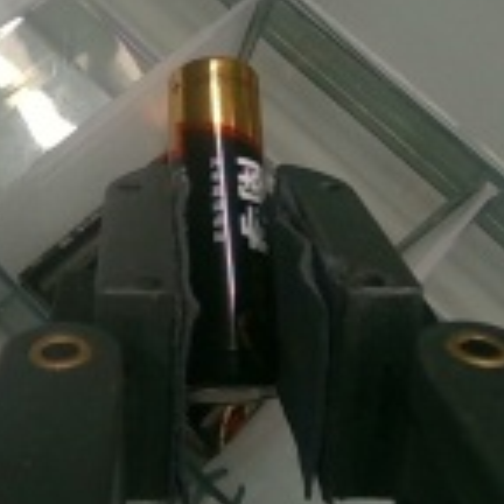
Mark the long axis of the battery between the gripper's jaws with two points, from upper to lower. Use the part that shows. (215, 57) and (236, 400)
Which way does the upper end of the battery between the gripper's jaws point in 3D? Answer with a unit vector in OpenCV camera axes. x=-0.06, y=-0.96, z=0.26
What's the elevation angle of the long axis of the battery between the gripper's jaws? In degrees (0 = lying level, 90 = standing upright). 3°
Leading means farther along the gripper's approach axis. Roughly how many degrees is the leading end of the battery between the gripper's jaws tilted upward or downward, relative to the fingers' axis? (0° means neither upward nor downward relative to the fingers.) up by 51°
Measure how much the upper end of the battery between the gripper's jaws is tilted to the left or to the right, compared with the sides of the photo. left by 3°
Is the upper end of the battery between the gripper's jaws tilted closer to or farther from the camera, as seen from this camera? farther
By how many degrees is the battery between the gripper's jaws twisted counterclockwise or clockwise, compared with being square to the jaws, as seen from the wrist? CCW by 2°
